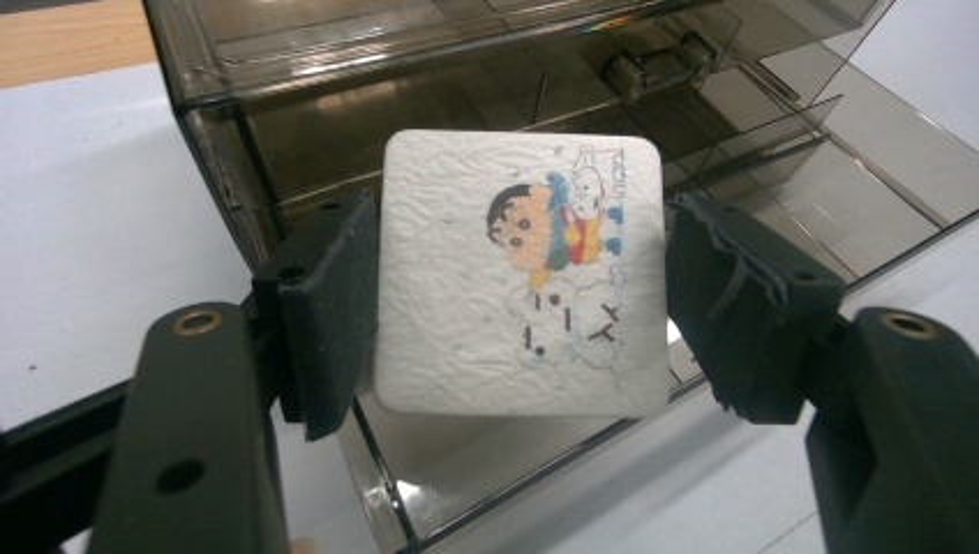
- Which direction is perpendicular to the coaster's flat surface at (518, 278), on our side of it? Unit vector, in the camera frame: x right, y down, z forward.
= [-0.02, -0.25, -0.97]
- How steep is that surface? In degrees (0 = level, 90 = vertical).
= 18°
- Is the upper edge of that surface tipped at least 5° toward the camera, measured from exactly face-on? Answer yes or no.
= no
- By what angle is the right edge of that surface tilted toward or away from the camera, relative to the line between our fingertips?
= 1° toward
